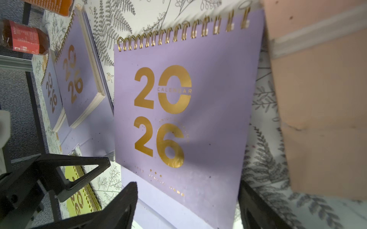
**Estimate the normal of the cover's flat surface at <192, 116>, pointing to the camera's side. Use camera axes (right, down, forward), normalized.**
x=-0.55, y=0.10, z=-0.83

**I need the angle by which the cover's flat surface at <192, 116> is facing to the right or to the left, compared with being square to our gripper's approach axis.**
to the left by 34 degrees

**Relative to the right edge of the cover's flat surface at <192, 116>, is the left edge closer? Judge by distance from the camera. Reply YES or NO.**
NO

